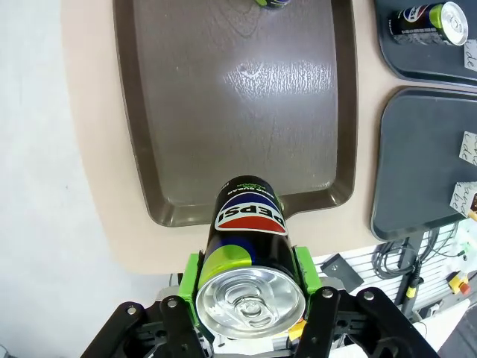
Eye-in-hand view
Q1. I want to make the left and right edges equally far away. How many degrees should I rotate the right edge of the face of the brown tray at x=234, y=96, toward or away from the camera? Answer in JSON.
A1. {"turn": "toward", "degrees": 3}

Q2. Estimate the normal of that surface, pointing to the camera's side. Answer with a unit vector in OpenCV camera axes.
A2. x=0.07, y=0.38, z=-0.92

